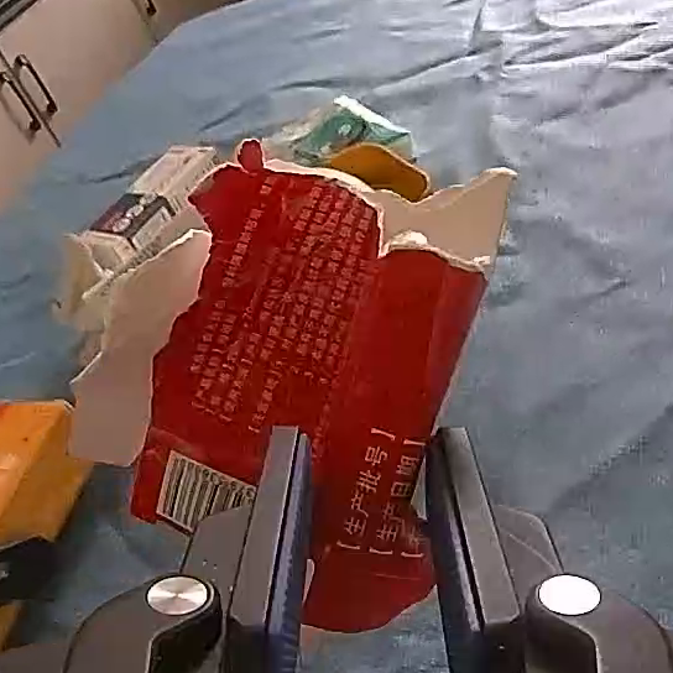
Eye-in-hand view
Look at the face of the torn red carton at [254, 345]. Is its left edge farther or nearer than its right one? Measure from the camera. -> farther
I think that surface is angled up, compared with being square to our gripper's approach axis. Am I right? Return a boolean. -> true
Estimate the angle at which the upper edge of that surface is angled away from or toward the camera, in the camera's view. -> 14° away
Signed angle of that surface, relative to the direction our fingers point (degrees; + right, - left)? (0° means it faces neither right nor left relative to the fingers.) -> -20
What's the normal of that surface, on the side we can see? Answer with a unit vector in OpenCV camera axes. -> x=-0.31, y=-0.22, z=-0.92
